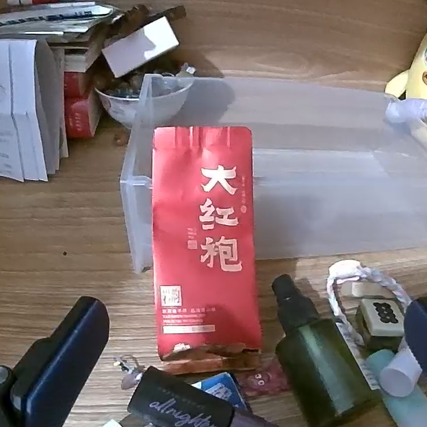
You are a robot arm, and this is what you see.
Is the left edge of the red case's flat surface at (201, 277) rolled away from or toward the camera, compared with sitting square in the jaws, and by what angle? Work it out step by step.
Normal (right, down, forward): (0.08, -0.16, -0.98)
Line between the fingertips: (0.99, 0.01, -0.11)
Result: 11° toward.

